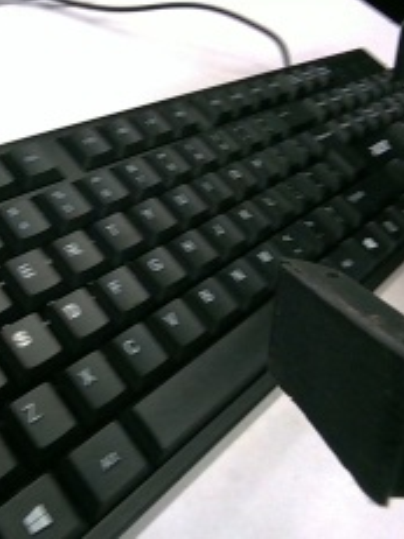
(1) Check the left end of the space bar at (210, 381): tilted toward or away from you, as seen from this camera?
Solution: Toward me.
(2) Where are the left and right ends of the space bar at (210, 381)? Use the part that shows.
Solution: (142, 445) and (278, 318)
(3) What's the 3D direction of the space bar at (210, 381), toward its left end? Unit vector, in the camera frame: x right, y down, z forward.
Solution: (-0.57, 0.40, -0.72)
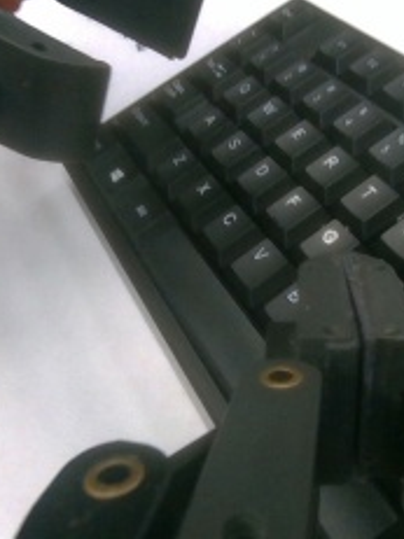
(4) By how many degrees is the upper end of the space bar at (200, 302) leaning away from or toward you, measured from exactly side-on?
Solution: Away from me by 38°.
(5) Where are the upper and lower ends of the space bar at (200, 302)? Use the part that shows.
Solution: (149, 225) and (251, 379)
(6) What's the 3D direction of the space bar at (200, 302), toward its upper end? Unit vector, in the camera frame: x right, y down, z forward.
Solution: (-0.44, -0.64, 0.63)
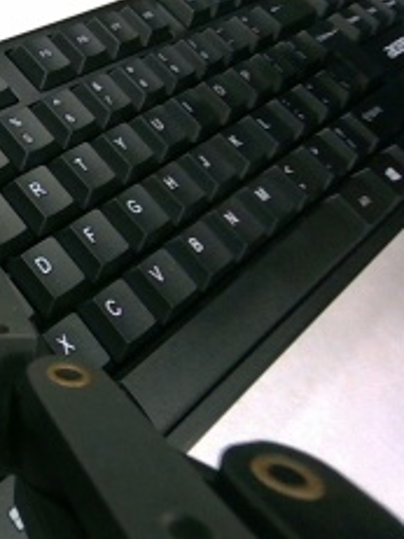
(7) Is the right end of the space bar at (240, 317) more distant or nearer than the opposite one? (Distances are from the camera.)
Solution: More distant.
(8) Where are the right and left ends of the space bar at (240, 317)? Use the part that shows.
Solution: (357, 207) and (140, 412)
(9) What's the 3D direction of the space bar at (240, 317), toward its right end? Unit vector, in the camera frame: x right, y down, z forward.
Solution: (0.48, -0.46, 0.75)
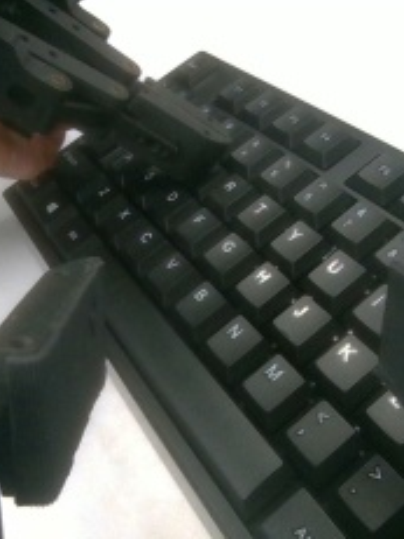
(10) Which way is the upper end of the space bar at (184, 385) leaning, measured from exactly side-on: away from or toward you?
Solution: Away from me.
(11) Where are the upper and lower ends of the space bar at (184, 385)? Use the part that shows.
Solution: (104, 282) and (270, 498)
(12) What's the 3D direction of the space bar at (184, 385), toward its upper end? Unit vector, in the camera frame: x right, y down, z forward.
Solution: (-0.55, -0.54, 0.64)
